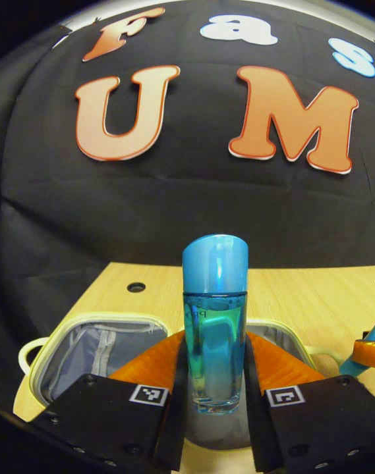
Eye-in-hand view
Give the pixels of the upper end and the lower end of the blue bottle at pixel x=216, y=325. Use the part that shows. x=213, y=234 and x=219, y=413
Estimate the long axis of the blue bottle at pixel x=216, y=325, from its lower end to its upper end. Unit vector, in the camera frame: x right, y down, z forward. [-0.01, -0.99, 0.11]
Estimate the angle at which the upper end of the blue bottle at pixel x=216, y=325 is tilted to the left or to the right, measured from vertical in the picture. 2 degrees left
